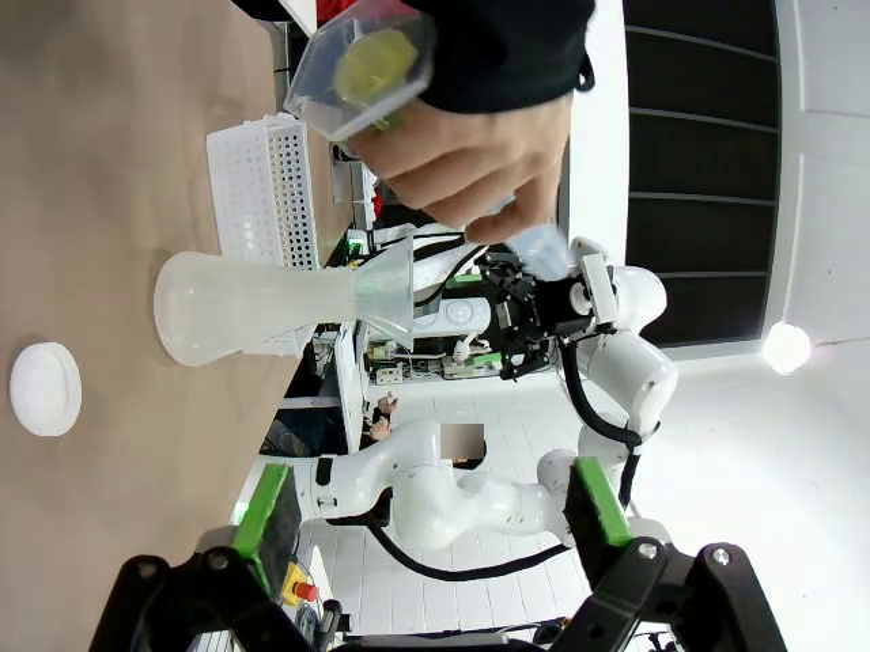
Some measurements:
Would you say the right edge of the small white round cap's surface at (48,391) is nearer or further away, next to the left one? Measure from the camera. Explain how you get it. Normal (right, down, forward): (0.99, -0.10, 0.06)
Result: further away
